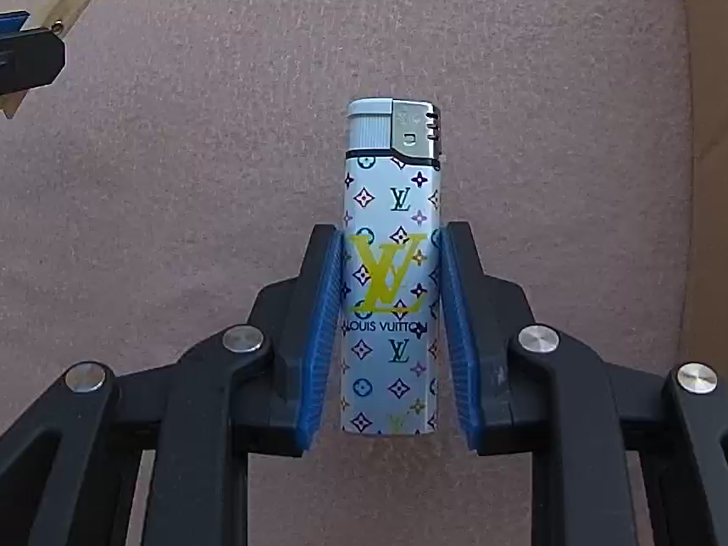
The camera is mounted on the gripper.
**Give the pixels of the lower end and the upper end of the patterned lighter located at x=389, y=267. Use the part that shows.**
x=388, y=434 and x=390, y=98

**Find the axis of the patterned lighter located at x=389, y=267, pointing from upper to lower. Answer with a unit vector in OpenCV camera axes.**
x=-0.01, y=1.00, z=0.00

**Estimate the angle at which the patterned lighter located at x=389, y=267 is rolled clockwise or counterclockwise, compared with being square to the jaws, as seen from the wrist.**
0°

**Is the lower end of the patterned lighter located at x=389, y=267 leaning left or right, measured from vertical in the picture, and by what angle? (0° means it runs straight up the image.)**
0°

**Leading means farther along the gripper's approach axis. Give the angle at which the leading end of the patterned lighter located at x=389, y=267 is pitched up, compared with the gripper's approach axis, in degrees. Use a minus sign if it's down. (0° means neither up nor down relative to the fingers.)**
57

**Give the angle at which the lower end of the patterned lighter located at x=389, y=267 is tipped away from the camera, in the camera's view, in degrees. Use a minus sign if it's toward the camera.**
-1

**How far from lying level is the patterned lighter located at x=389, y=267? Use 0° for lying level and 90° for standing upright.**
6°

